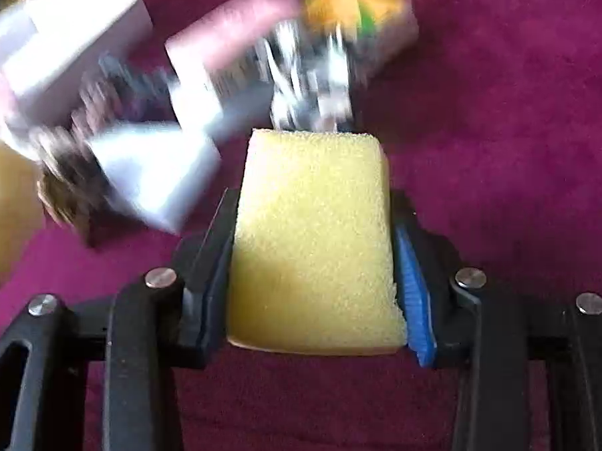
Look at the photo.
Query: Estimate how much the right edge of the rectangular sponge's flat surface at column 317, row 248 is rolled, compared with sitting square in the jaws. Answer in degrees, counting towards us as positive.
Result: 1
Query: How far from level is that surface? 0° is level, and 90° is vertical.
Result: 18 degrees
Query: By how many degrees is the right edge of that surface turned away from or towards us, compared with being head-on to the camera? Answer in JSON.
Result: {"direction": "none", "degrees": 0}
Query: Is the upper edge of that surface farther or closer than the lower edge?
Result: Farther
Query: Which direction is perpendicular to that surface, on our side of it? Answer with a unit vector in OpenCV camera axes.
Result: [-0.04, -0.35, -0.94]
